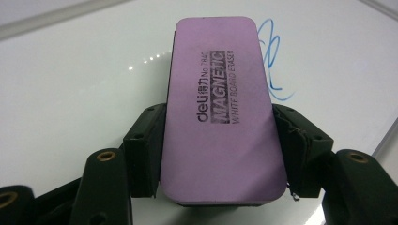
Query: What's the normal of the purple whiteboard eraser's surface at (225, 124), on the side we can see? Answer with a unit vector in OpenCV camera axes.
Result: (0.00, -0.45, -0.89)
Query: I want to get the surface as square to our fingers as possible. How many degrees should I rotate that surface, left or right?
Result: 0 degrees
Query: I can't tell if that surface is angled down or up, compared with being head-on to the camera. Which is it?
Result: up
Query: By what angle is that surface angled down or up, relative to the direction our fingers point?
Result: up by 44 degrees
